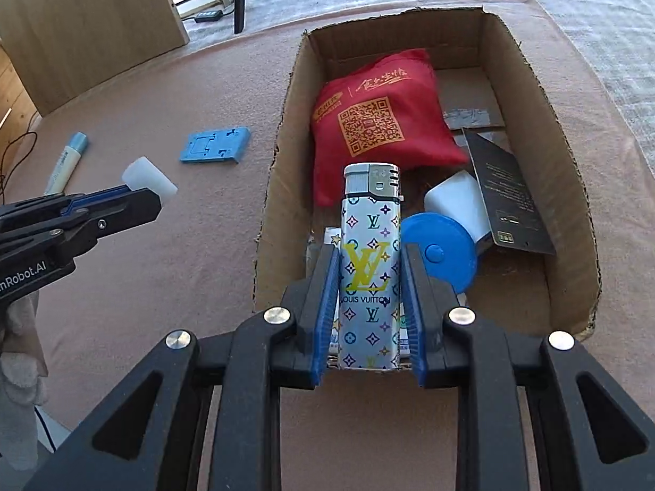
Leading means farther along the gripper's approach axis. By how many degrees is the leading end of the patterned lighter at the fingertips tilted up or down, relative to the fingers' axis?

53° up

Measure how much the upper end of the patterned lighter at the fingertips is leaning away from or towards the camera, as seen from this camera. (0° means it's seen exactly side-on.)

6° away

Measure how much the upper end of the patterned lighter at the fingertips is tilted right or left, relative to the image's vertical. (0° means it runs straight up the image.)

1° right

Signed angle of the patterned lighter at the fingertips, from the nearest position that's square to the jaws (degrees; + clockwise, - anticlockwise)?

2

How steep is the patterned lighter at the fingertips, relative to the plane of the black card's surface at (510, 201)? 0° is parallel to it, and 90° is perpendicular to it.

22°

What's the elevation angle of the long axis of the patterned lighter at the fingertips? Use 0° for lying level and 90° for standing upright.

12°

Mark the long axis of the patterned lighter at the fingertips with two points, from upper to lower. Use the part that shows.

(372, 162) and (367, 368)

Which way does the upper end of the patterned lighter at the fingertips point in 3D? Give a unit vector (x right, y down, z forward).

(0.06, -0.99, 0.15)

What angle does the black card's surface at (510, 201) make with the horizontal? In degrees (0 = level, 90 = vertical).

34°

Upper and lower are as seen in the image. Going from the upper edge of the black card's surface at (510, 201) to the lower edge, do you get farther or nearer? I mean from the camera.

nearer

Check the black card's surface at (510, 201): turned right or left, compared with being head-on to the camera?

right

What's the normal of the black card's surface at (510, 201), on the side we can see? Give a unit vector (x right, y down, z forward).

(0.29, -0.49, -0.82)

